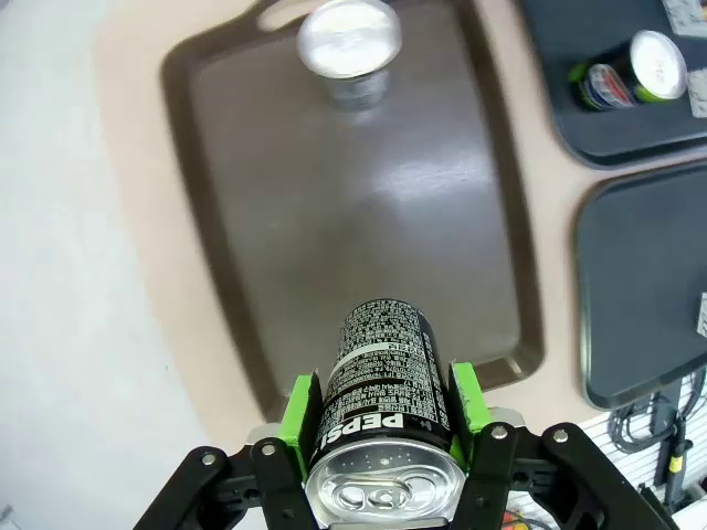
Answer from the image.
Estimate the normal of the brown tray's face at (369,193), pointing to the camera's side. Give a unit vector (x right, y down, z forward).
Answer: [-0.04, 0.23, -0.97]
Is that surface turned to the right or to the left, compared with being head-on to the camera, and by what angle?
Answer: 0 deg
